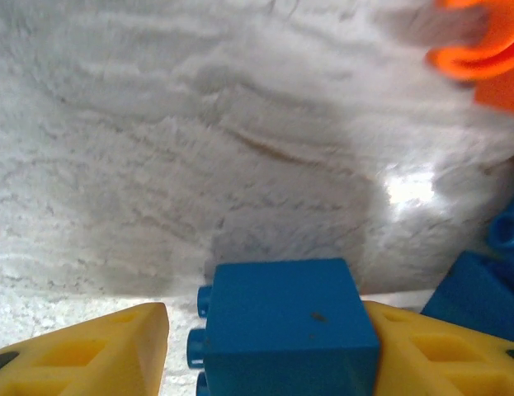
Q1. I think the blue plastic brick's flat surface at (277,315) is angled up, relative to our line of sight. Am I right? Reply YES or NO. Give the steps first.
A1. Normal (right, down, forward): (-0.04, -0.92, -0.39)
Result: YES

